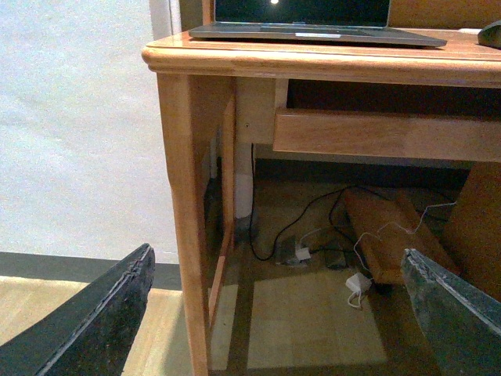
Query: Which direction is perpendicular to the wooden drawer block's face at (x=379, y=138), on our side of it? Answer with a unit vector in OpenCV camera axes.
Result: (-0.08, 0.47, -0.88)
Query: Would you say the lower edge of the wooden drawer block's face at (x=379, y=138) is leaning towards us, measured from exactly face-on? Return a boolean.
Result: False
